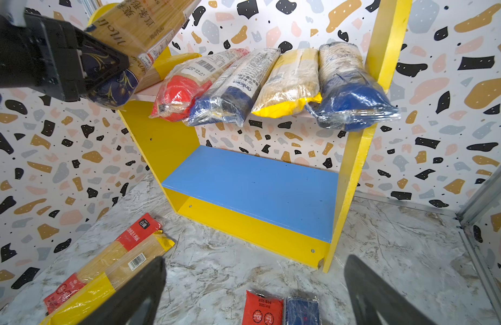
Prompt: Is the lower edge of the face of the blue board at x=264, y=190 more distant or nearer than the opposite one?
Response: Nearer.

